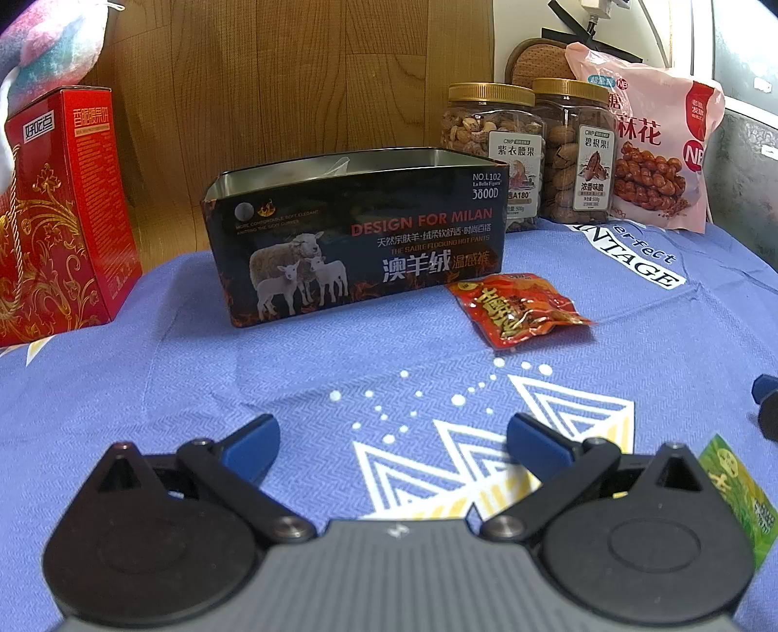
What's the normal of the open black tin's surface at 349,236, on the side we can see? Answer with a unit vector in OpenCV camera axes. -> (0.35, 0.48, -0.80)
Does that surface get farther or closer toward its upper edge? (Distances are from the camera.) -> closer
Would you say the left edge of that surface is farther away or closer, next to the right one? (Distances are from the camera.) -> closer
